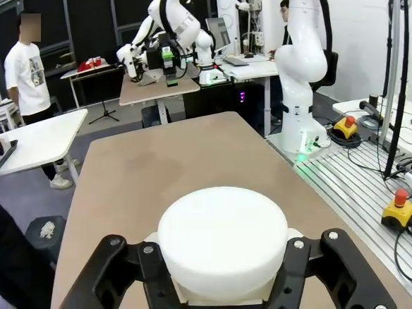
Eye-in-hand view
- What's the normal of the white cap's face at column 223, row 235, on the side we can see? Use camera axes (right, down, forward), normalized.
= x=-0.11, y=-0.89, z=-0.44
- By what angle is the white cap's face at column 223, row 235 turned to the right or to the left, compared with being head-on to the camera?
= to the left by 7 degrees
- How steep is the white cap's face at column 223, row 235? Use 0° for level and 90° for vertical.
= 4 degrees
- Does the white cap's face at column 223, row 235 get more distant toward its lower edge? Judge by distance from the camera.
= nope
